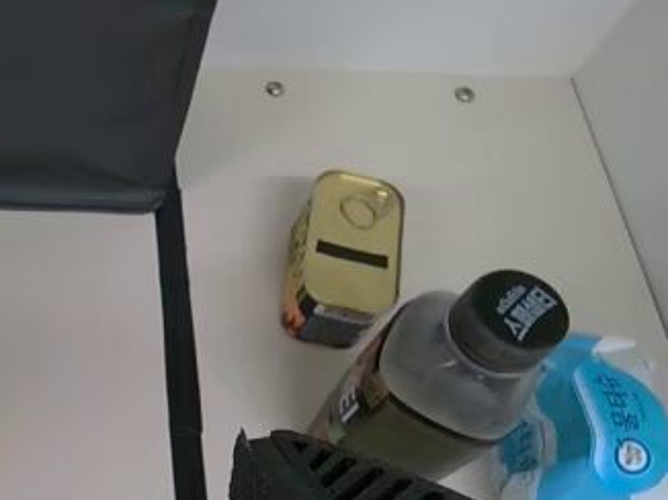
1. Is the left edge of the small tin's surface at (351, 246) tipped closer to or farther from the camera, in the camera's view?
Closer
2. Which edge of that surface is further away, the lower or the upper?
Upper
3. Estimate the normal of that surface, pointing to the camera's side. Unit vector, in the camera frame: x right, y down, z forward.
x=0.35, y=-0.53, z=-0.77
